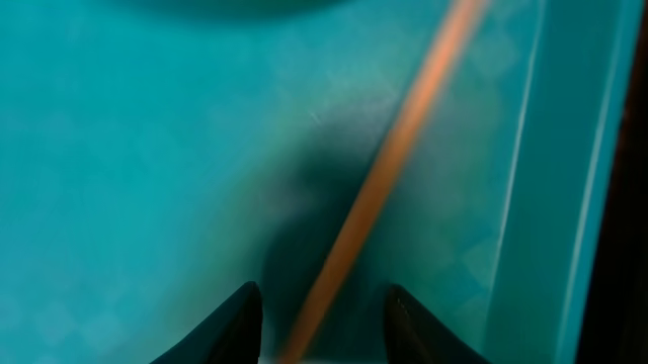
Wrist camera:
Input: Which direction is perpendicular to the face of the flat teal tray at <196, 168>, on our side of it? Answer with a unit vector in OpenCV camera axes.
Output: x=-0.07, y=0.01, z=-1.00
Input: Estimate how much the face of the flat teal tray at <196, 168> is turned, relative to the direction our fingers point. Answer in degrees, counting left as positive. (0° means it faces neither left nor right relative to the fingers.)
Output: 4
